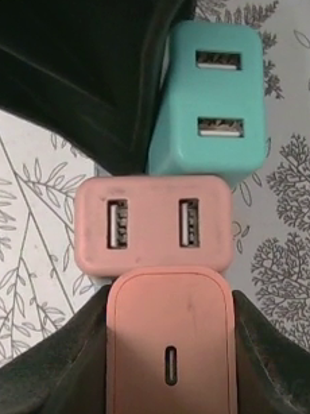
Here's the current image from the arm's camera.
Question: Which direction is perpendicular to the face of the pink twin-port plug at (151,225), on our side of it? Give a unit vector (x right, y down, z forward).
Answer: [-0.06, -0.18, -0.98]

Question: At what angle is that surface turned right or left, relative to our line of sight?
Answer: 4° left

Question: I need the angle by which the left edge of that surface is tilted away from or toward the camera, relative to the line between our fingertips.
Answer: 1° away

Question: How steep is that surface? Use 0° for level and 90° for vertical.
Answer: 4°

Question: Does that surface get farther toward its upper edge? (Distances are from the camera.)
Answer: Yes

